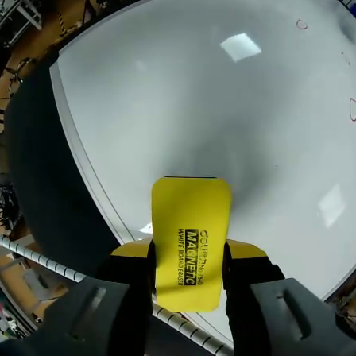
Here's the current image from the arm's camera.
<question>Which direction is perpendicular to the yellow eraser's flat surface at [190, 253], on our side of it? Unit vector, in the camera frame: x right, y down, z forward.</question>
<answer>(-0.05, 0.00, -1.00)</answer>
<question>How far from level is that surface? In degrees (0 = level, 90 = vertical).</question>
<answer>4°.</answer>
